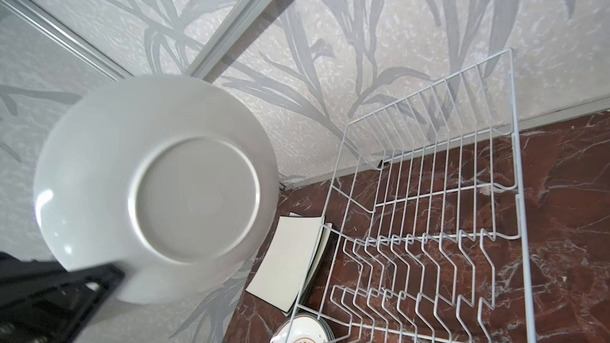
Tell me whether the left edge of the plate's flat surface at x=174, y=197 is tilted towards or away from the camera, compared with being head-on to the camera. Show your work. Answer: Normal (right, down, forward): [0.63, 0.16, -0.76]
Result: towards
